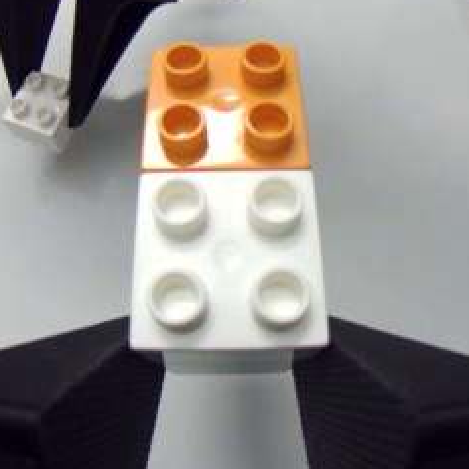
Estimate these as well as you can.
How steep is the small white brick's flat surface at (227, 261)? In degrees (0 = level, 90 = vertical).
9 degrees

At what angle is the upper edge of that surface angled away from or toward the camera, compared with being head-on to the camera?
away from the camera by 22 degrees

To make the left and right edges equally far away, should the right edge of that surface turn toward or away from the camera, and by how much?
turn it away from the camera by 1 degree

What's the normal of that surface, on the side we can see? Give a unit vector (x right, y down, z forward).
(0.00, -0.42, -0.91)

